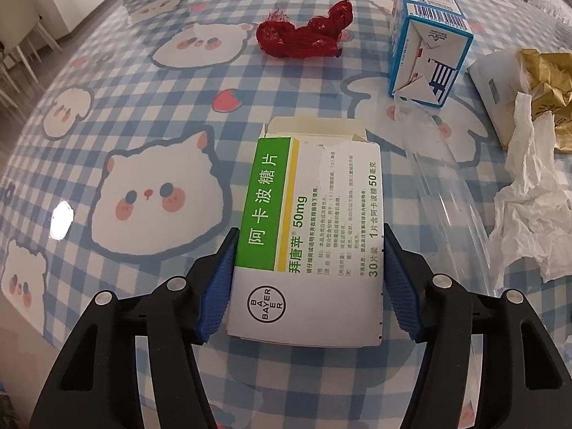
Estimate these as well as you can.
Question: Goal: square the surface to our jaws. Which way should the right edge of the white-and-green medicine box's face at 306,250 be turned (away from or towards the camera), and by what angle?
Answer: turn it away from the camera by 1°

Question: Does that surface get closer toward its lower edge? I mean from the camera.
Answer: yep

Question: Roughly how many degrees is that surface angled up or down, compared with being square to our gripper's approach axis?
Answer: up by 44°

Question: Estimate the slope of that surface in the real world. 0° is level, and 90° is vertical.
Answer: 2°

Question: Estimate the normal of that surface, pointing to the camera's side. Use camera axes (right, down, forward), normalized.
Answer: (-0.07, -0.32, -0.95)

